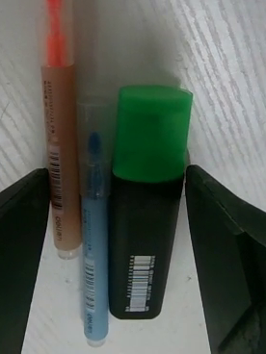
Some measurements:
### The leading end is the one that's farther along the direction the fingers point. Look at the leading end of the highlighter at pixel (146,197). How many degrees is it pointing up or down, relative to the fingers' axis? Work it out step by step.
Ends: upper (157,85); lower (134,320)
Axis, lower to upper (right, down, forward): x=0.07, y=-0.88, z=-0.47
Fingers: x=-0.01, y=-0.84, z=0.53
Result: Up by 60°.

